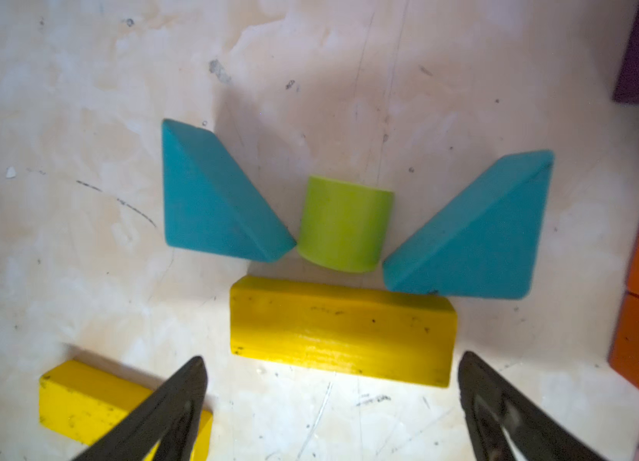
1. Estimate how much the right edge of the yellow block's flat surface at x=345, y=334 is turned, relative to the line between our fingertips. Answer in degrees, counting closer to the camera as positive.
8
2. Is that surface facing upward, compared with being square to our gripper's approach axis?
Yes.
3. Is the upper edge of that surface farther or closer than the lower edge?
Closer.
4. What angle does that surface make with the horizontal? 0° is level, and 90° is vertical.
2 degrees.
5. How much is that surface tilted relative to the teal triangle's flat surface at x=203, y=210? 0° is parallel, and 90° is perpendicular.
2 degrees.
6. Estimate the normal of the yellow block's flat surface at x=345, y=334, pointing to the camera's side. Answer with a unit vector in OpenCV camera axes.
[-0.17, 0.14, -0.98]
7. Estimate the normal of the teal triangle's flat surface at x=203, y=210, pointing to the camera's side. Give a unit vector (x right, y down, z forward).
[-0.18, 0.16, -0.97]
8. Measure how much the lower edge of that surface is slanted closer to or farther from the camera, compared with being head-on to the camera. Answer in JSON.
{"direction": "farther", "degrees": 7}
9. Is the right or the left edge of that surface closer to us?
Right.
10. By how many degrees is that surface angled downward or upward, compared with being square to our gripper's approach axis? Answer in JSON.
{"direction": "up", "degrees": 18}
